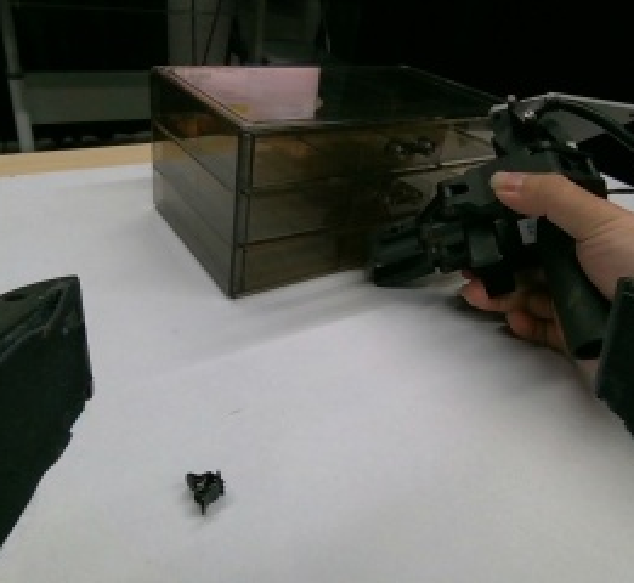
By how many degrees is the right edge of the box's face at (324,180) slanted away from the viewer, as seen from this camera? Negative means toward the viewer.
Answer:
37
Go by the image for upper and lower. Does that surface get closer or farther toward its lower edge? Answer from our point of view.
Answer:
farther
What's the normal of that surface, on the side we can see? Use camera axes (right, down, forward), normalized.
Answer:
(0.55, 0.51, -0.66)
